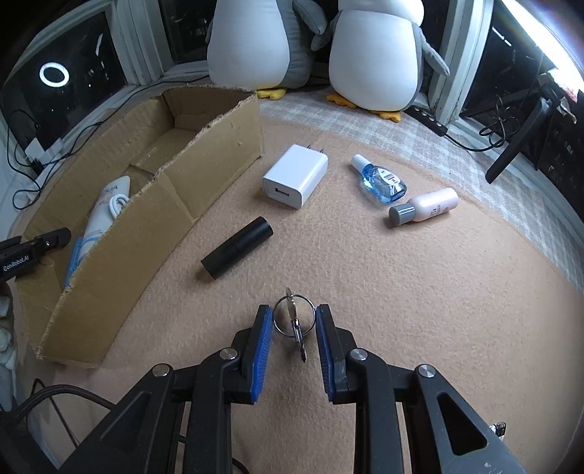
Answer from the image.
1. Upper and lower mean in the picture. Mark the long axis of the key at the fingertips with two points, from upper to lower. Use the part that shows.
<286, 287> and <305, 362>
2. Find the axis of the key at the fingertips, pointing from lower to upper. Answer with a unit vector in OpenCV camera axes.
(-0.24, -0.88, 0.42)
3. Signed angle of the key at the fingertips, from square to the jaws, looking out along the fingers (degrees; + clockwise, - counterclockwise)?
-17
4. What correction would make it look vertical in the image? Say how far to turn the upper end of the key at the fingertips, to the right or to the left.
Turn it right by 14 degrees.
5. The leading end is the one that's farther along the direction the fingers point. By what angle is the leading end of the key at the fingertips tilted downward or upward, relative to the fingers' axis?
Up by 54 degrees.
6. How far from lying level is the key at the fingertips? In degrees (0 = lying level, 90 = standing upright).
5 degrees.
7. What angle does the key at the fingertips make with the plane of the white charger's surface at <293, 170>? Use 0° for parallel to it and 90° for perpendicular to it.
3 degrees.
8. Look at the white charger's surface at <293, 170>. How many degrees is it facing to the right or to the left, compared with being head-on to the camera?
Left by 1 degree.
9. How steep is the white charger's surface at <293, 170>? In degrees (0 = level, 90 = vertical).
2 degrees.
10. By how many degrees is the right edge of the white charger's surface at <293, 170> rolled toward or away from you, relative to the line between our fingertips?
Toward by 1 degree.
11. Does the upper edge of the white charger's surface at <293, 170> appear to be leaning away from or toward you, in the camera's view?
Away.
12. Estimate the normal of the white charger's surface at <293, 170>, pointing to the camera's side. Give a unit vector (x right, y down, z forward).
(-0.02, -0.48, -0.88)
